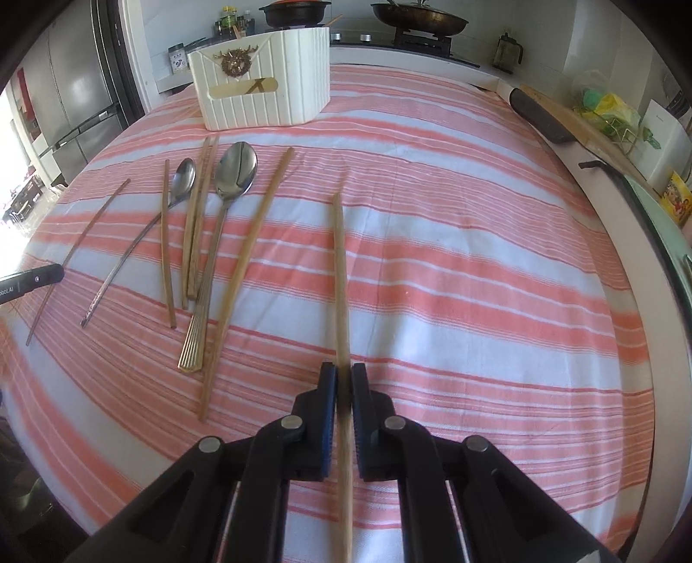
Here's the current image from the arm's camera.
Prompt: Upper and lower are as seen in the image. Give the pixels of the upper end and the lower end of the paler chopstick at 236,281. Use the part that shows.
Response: 292,147 and 201,421

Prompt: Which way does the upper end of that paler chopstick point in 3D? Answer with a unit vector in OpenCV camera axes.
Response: x=0.08, y=-0.83, z=0.55

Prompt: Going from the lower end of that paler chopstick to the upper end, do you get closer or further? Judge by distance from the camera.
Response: further

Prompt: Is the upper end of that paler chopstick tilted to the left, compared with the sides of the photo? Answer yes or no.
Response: no

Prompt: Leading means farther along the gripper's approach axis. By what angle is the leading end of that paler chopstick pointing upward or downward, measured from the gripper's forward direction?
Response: 46 degrees up

